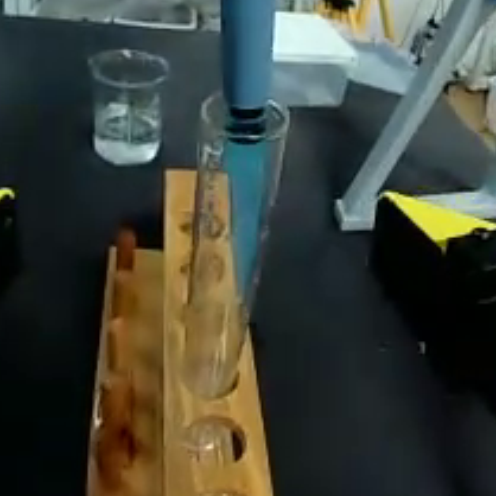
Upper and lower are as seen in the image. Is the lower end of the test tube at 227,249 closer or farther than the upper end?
Farther
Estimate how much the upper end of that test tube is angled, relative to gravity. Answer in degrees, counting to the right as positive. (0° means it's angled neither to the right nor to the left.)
-2
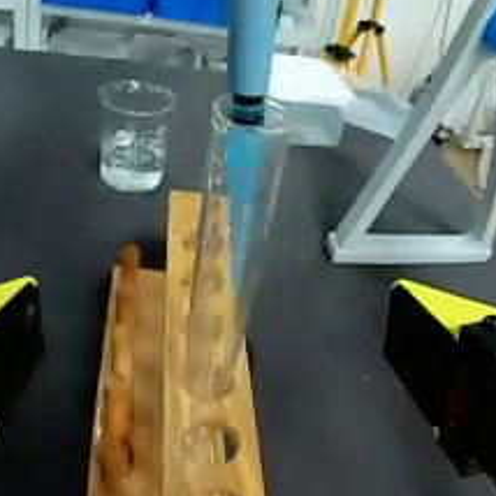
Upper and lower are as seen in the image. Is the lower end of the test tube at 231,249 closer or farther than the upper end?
Farther
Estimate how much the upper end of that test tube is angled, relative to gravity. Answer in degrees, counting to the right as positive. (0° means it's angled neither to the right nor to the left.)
-2
